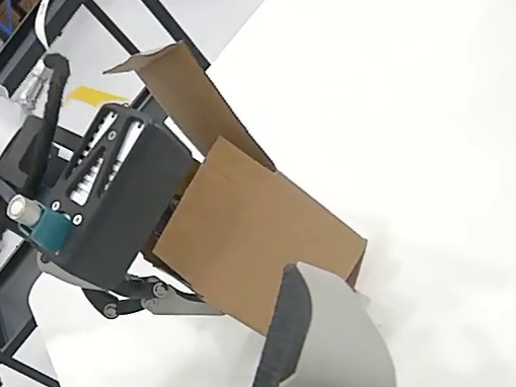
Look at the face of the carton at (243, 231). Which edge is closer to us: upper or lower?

the upper edge

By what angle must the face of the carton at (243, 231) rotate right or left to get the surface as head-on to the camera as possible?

turn it 28° left

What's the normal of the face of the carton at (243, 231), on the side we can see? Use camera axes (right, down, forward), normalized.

x=0.49, y=0.09, z=-0.87

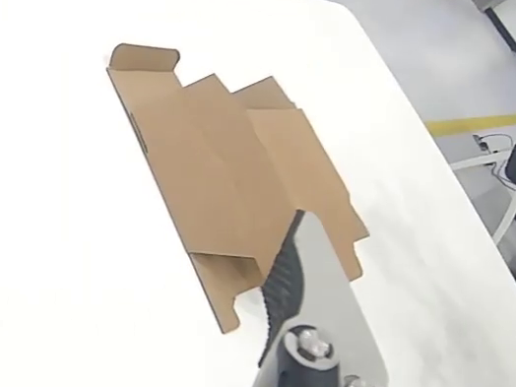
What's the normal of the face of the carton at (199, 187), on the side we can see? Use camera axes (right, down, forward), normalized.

x=0.01, y=-0.20, z=-0.98

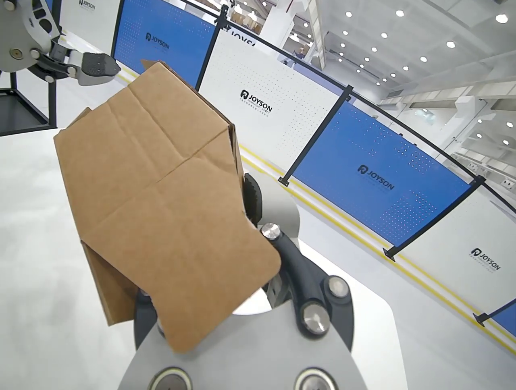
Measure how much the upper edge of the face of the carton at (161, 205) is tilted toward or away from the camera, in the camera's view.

21° away from the camera

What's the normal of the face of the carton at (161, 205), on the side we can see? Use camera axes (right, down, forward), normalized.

x=-0.06, y=-0.35, z=-0.93

